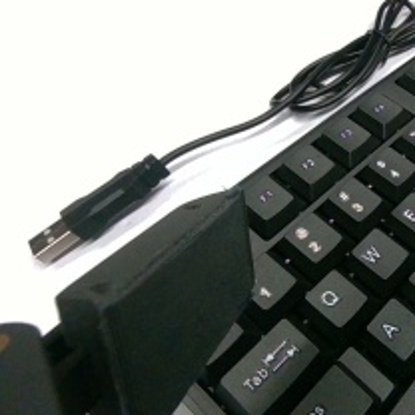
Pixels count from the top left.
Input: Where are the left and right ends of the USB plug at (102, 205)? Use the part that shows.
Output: (34, 256) and (160, 162)
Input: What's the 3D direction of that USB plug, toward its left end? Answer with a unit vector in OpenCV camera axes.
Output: x=-0.73, y=0.68, z=-0.09
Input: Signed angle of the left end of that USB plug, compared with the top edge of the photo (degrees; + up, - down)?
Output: -37
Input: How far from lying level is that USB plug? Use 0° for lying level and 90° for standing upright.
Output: 6 degrees
